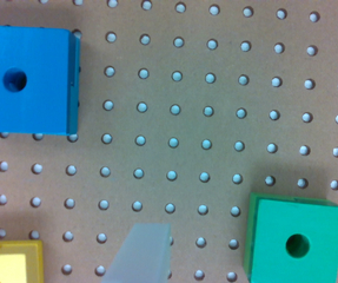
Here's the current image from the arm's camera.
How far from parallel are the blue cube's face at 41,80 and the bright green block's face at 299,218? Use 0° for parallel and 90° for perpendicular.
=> 2°
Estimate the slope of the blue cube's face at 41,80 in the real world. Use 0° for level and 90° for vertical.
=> 1°
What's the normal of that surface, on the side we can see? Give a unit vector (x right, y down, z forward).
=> [-0.02, 0.03, -1.00]
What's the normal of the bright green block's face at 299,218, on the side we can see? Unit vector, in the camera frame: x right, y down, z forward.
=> [-0.02, 0.06, -1.00]
